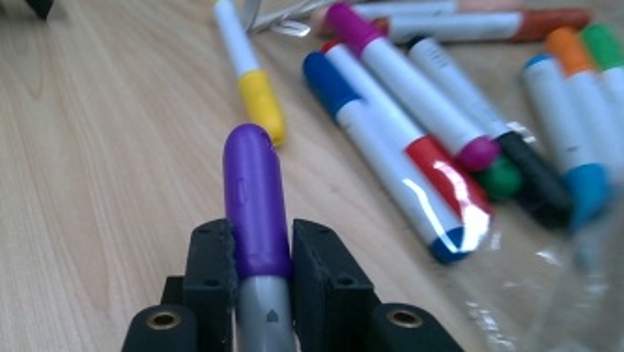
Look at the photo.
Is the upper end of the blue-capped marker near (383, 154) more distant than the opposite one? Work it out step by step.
Ends: upper (307, 57); lower (464, 257)
Axis, lower to upper (right, down, forward): x=-0.45, y=-0.72, z=0.54
Result: Yes.
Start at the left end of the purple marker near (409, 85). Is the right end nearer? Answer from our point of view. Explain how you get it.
Ends: right (490, 166); left (330, 7)
Axis, left to right (right, down, forward): x=0.44, y=0.69, z=-0.57
Result: Yes.
